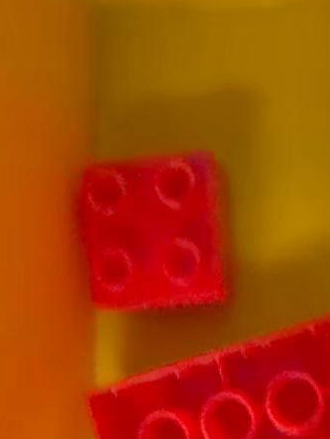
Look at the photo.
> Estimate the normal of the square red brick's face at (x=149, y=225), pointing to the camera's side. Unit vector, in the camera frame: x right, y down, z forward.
(-0.25, -0.18, -0.95)
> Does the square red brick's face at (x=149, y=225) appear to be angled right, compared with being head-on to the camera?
no
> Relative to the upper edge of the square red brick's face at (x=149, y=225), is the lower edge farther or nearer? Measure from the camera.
nearer
